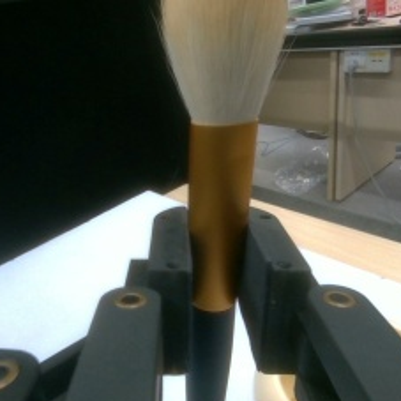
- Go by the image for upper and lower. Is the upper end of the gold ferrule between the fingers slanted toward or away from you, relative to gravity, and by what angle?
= Away from me by 11°
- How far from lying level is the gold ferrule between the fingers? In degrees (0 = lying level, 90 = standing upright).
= 77°
